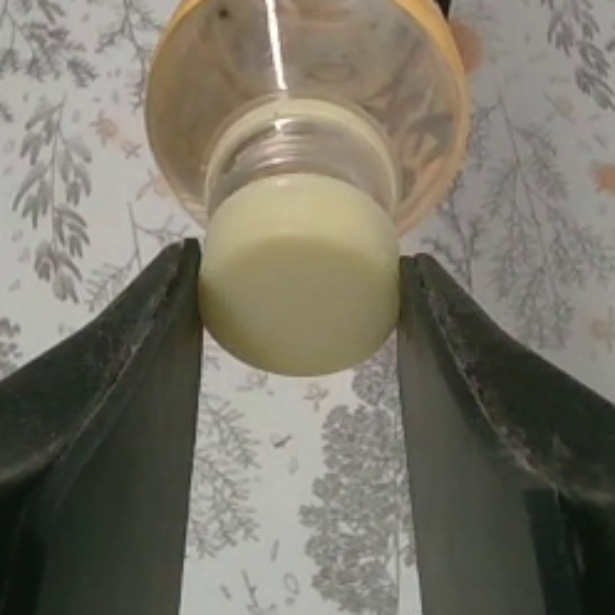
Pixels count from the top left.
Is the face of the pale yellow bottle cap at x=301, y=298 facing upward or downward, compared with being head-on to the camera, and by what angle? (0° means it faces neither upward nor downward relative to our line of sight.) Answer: 34 deg down
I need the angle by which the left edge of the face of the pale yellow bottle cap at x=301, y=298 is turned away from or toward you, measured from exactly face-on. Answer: 2 deg toward
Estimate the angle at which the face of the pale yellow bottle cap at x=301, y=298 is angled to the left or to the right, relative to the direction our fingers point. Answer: 3 deg right
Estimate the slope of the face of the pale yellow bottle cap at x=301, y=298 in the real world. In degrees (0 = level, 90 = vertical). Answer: 55 deg
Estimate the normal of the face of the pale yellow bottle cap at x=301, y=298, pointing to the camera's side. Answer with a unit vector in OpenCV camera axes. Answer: x=0.03, y=0.57, z=-0.82
